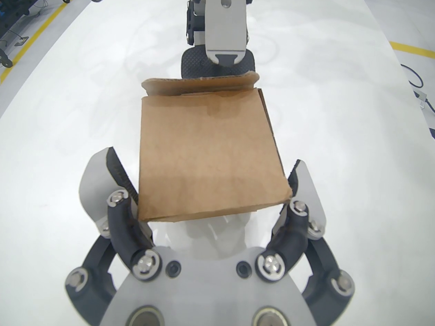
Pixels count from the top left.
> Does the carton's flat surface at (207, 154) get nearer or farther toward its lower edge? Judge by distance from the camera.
Nearer
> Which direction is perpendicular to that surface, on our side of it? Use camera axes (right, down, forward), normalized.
(0.04, -0.31, -0.95)
